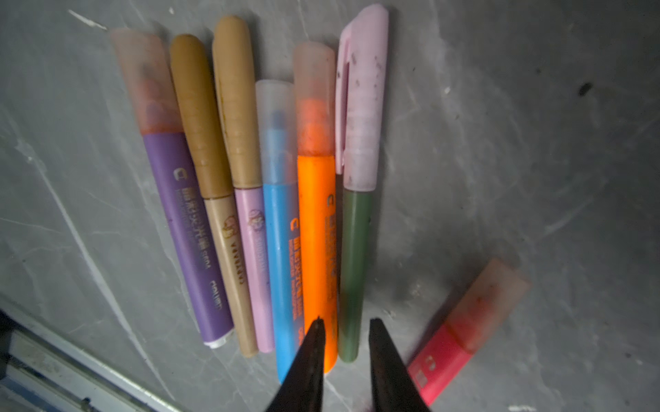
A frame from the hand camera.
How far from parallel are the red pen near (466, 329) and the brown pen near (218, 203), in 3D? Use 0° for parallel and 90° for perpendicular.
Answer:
35°
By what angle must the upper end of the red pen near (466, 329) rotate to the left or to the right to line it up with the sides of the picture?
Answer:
Turn it to the left by 40°
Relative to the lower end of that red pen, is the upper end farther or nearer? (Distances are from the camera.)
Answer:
Nearer
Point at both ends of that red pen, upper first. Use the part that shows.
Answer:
(515, 269) and (416, 390)
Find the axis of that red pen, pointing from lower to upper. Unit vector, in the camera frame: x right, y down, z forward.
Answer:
[0.49, -0.82, -0.28]
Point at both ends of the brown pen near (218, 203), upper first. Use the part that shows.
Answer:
(183, 33) and (251, 356)
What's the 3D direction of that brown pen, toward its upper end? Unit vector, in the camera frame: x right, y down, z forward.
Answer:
[-0.10, -0.96, -0.27]
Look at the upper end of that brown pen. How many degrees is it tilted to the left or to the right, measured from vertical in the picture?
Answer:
To the left by 12°
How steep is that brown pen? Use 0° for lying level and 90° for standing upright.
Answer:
1°
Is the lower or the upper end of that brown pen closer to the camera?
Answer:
The upper end
